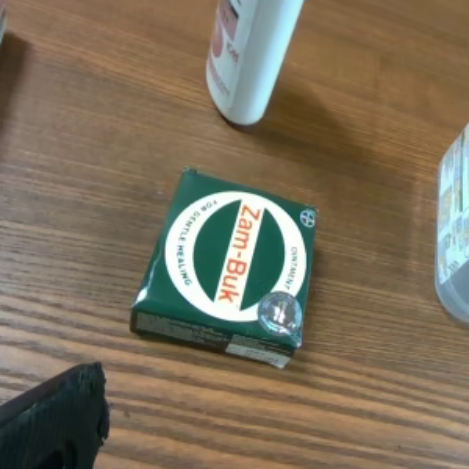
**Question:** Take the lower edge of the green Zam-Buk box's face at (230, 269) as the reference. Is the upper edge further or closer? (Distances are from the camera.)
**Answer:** Further

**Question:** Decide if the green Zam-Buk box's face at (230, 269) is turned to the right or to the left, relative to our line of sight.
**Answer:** Right

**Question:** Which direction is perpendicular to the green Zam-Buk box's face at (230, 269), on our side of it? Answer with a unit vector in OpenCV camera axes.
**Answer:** x=0.17, y=-0.46, z=-0.87

